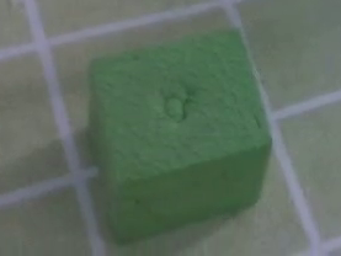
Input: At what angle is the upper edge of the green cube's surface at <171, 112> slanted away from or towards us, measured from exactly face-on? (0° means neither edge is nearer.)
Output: Away by 27 degrees
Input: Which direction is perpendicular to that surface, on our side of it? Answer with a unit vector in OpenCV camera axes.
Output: [0.02, -0.45, -0.89]
